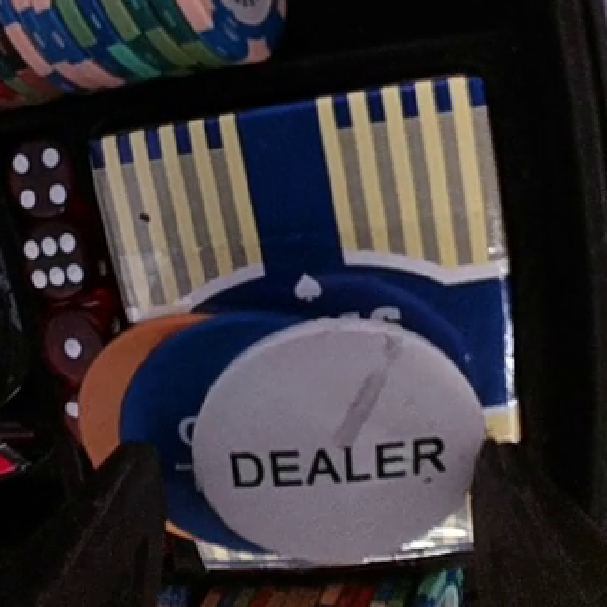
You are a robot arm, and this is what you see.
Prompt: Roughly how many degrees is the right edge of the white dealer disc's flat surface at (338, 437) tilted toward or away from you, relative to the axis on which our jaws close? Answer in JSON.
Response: {"direction": "toward", "degrees": 2}

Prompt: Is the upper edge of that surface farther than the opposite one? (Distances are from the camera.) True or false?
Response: False

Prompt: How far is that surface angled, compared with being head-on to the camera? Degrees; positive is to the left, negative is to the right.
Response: 0

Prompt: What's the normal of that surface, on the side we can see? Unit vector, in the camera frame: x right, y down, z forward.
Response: (-0.06, 0.28, -0.96)

